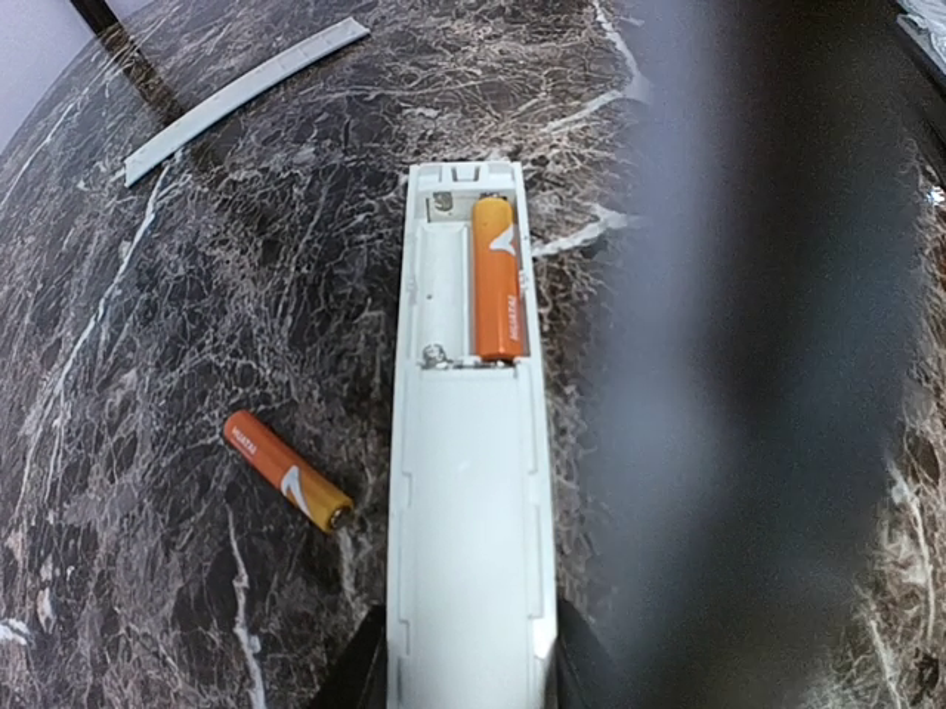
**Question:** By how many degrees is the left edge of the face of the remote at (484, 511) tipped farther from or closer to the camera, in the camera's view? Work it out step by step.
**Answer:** Normal (right, down, forward): (-0.03, -0.45, -0.89)
Result: 0 deg.

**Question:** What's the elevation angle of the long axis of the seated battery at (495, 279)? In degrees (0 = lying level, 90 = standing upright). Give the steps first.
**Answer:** Ends: lower (500, 361); upper (490, 196)
Axis, upper to lower (right, down, forward): (0.02, 0.88, -0.47)
Up: (-0.20, -0.43, -0.88)
Result: 2 deg.

